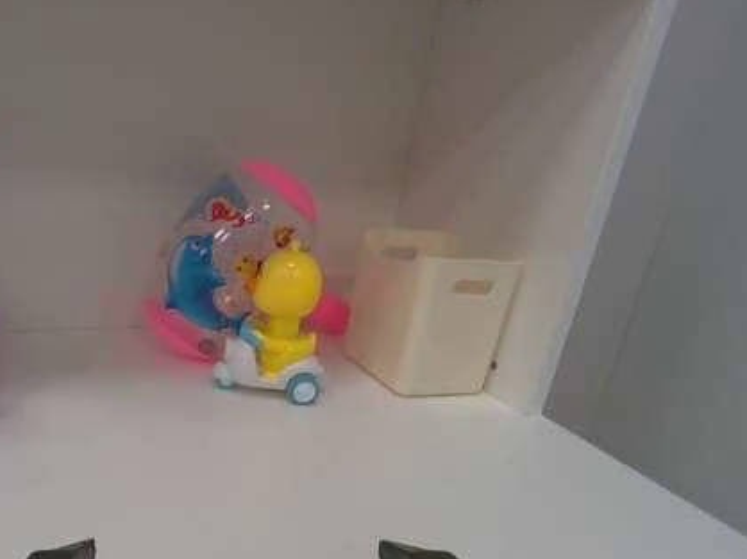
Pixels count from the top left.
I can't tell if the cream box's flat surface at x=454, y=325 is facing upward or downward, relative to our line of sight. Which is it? Down
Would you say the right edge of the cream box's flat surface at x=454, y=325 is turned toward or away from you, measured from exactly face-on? Away
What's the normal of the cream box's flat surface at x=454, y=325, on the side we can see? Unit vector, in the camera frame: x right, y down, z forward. x=0.48, y=0.29, z=-0.83
